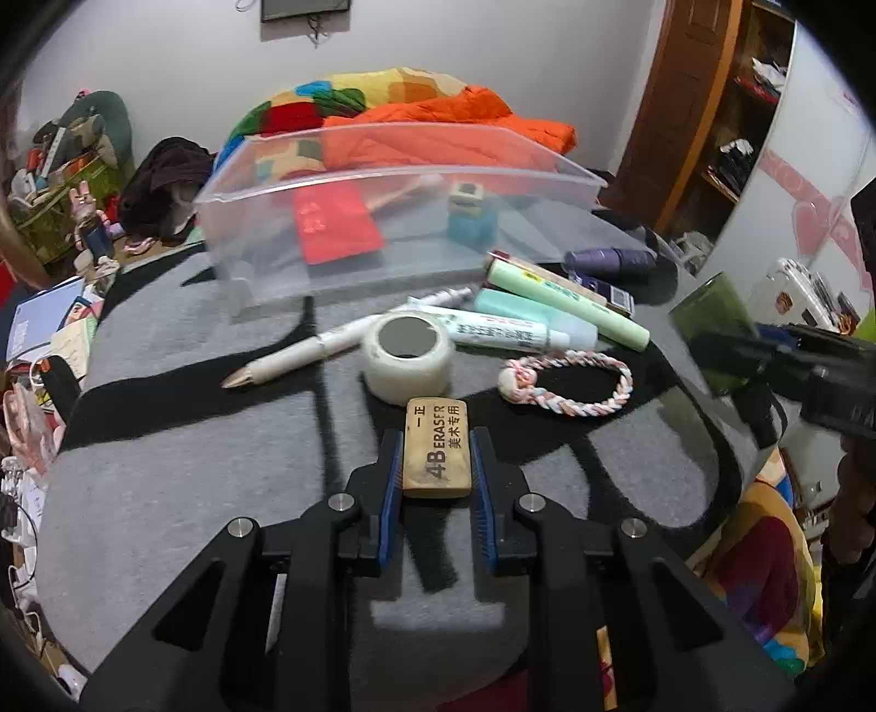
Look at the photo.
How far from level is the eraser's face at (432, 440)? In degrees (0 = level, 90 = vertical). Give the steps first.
Normal (right, down, forward): [-0.01, -0.72, -0.70]
Up: [0.08, -0.67, -0.74]
Result: 6°.
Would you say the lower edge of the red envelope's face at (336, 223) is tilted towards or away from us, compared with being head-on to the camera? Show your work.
Normal (right, down, forward): [0.33, 0.76, -0.55]
Result: Away from us.
